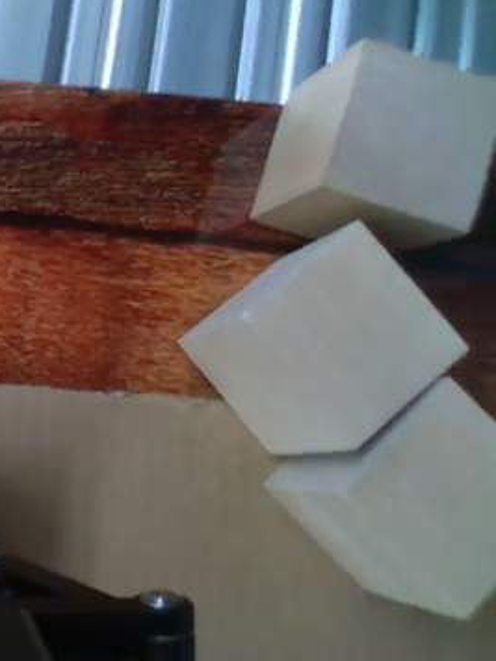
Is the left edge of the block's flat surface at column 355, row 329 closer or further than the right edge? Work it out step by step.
Normal (right, down, forward): [0.38, -0.14, -0.91]
Result: closer
